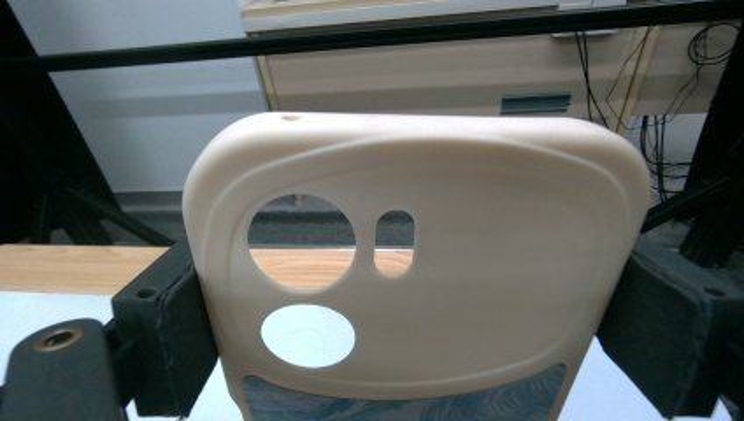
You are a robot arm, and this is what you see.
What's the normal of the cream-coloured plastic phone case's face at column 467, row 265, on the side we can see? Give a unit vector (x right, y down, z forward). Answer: x=0.01, y=0.38, z=-0.92
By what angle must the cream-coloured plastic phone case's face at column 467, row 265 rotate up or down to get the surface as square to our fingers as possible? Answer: turn it 4 degrees up
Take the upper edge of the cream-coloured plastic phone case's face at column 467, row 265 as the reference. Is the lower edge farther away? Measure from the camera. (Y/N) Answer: Y
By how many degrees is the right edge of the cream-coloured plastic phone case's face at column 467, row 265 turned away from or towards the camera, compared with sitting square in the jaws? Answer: 0 degrees
